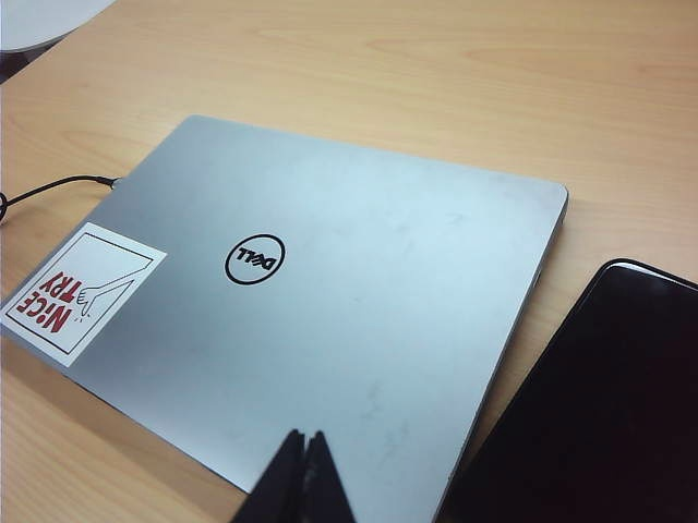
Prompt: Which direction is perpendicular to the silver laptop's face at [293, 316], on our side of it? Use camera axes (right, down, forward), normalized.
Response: x=-0.23, y=-0.59, z=-0.77

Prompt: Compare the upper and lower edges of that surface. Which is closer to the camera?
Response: lower

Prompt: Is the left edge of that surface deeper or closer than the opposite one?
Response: deeper

